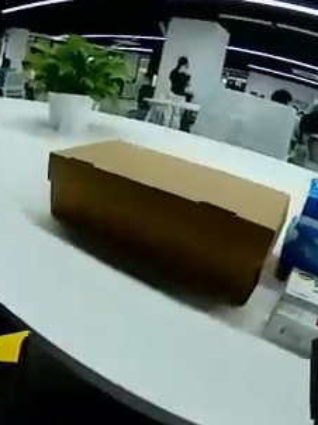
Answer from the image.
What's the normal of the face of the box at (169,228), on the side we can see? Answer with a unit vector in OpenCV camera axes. [-0.49, 0.29, -0.82]
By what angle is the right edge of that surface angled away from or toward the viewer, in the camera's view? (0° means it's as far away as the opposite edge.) 29° toward the viewer
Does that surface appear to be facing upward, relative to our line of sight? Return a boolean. false
